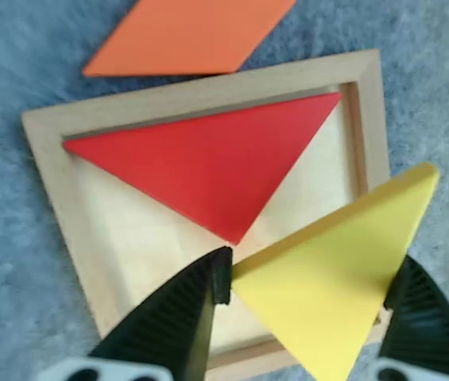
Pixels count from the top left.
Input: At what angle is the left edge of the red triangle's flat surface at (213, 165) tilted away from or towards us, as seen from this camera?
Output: Towards by 3 degrees.
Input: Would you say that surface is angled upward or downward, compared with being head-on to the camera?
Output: Down.
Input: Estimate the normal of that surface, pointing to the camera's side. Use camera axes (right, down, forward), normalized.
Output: [0.09, 0.23, -0.97]
